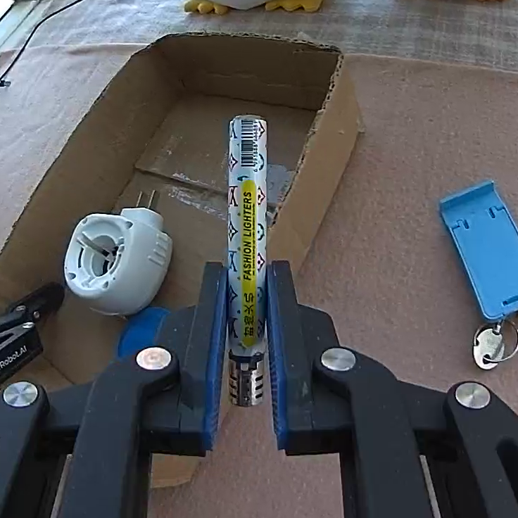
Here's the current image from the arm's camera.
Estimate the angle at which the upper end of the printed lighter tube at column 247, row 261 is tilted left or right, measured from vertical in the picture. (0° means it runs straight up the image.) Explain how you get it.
Ends: upper column 249, row 115; lower column 246, row 405
Result: right by 1°
